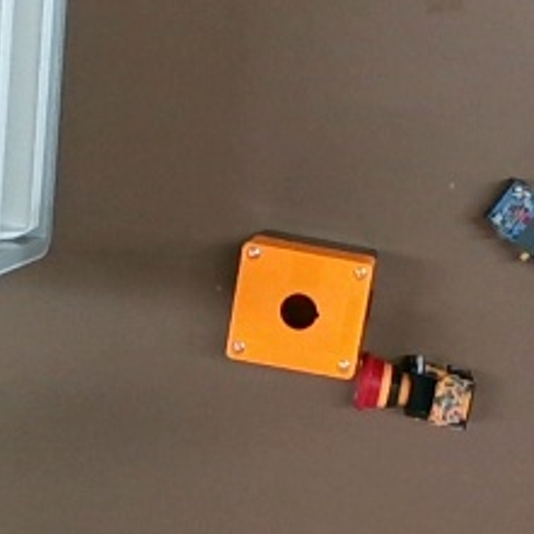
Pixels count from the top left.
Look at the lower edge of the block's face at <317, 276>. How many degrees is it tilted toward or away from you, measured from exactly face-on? away by 10°
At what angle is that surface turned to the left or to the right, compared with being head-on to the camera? left by 5°
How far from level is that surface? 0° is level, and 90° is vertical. 1°
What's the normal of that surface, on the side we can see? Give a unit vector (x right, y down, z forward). (-0.14, 0.16, -0.98)
